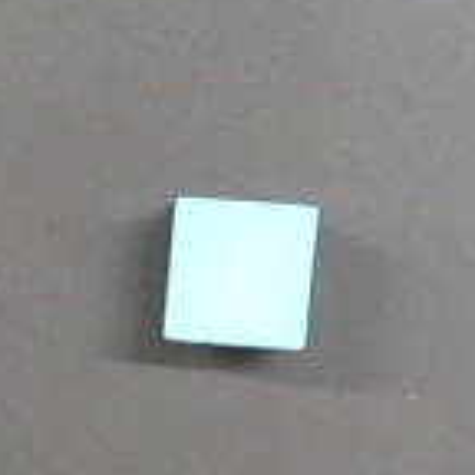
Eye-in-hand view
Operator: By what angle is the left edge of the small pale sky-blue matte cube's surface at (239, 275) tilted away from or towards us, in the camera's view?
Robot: 0 degrees.
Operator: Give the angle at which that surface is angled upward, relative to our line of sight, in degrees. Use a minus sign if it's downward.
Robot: 2
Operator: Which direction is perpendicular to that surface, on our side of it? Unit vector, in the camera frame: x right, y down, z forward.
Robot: x=0.00, y=-0.06, z=-1.00
